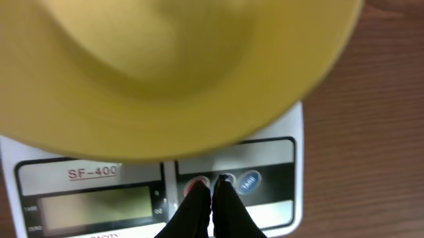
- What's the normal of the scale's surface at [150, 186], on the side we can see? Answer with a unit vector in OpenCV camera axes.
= x=0.17, y=0.13, z=-0.98
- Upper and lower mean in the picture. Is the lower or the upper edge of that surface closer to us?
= Upper
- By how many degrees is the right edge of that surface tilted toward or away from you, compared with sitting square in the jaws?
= 10° away
